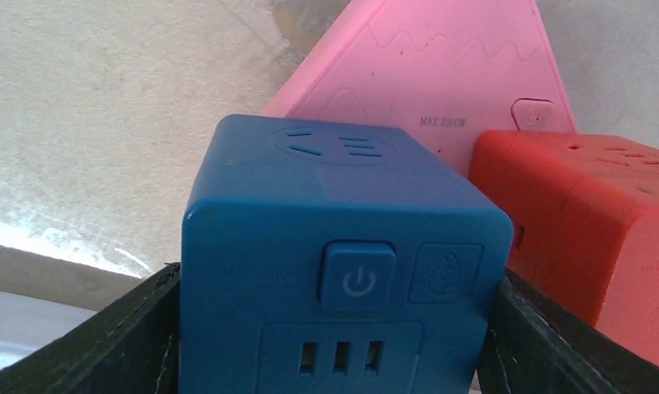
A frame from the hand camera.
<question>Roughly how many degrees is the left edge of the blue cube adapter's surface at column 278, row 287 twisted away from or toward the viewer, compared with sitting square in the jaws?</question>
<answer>Toward by 10°.</answer>
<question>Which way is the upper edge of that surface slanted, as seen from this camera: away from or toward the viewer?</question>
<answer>Toward.</answer>
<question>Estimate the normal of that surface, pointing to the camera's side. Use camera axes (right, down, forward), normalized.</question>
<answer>x=0.16, y=0.34, z=-0.93</answer>
